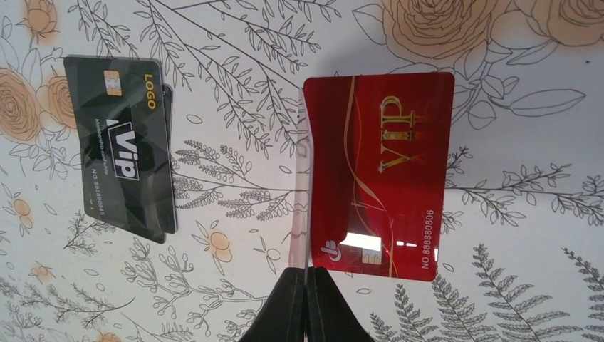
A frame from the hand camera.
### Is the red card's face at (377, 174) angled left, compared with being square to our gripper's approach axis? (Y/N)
Y

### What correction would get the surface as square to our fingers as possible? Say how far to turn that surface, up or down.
Turn it down by 7°

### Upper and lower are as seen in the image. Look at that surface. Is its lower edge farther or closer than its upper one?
Farther

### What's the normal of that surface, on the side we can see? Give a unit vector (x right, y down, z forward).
[-0.27, 0.30, -0.91]

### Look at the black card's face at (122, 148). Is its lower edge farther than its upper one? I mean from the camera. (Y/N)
Y

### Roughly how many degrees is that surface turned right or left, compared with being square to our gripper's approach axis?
Left by 14°

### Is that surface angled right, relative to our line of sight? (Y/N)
N

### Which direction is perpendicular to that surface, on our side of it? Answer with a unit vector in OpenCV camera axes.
[-0.28, 0.30, -0.91]

